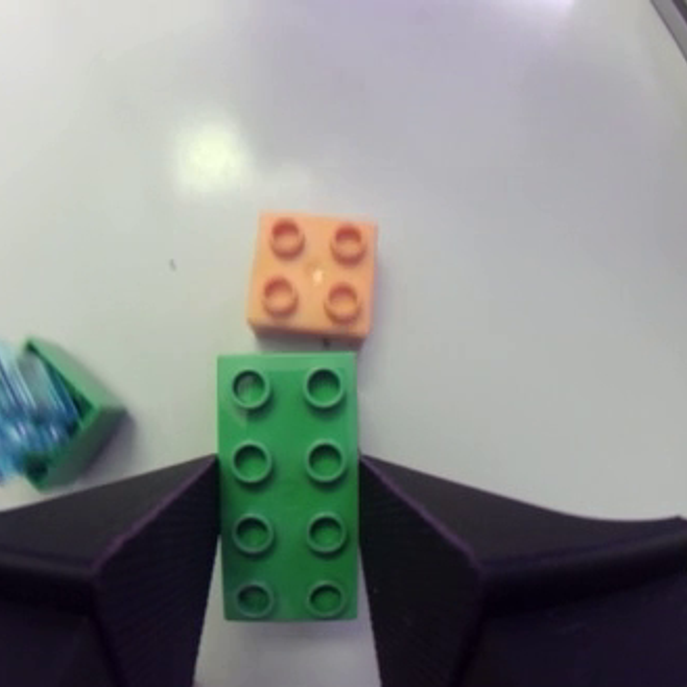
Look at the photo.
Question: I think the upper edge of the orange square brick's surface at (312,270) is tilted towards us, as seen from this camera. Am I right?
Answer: no

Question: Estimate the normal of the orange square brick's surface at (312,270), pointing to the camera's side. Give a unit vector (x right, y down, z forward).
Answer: (0.06, -0.16, -0.99)

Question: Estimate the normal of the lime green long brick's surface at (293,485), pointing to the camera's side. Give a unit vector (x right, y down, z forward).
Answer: (0.07, -0.17, -0.98)

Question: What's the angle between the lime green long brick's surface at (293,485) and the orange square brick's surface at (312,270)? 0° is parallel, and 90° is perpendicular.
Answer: 1 degree

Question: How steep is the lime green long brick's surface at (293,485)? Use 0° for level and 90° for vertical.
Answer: 1 degree

